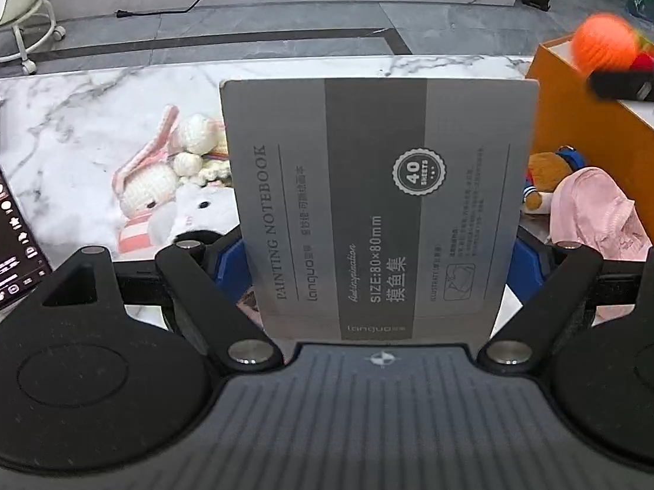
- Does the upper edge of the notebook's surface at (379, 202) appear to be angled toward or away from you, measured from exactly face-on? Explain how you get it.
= Normal (right, down, forward): (-0.10, 0.55, -0.83)
Result: Toward
